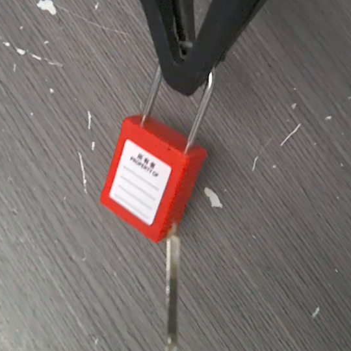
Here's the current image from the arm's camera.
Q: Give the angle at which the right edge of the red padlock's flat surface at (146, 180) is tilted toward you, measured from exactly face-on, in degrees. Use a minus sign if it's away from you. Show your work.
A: Normal (right, down, forward): [-0.33, 0.13, -0.94]
Result: 23
